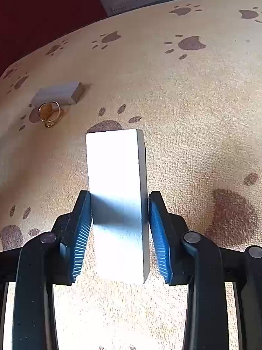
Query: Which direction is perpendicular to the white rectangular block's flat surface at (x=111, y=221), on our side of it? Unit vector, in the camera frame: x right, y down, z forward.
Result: [-0.29, 0.11, -0.95]
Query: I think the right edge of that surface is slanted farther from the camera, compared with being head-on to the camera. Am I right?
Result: No
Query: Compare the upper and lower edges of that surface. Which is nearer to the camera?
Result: Upper
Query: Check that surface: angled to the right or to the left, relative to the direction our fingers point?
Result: Left
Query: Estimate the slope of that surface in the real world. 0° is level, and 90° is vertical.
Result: 34°
